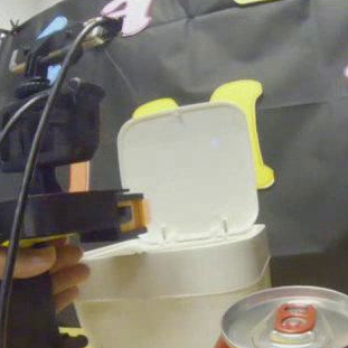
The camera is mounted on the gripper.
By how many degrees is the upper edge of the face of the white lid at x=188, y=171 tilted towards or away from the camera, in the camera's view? 1° away from the camera
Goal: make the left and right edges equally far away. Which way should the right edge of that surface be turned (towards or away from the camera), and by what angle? Turn it 15° away from the camera
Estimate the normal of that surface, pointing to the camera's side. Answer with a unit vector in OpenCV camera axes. x=-0.30, y=0.00, z=-0.95
